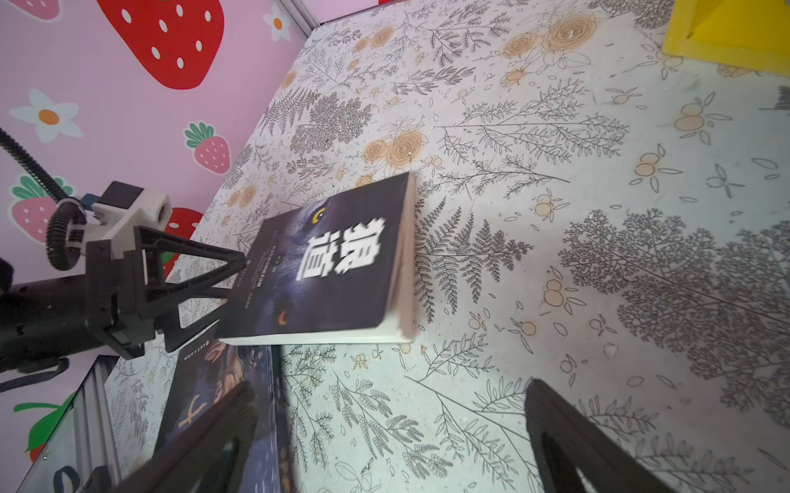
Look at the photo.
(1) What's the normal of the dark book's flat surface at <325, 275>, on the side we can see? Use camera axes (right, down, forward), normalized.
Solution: (-0.49, -0.51, -0.71)
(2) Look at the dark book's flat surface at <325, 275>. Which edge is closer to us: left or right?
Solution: The right edge.
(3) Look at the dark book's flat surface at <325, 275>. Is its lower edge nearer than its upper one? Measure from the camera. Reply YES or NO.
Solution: YES
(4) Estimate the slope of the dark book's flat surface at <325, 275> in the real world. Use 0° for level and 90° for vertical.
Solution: 9 deg.
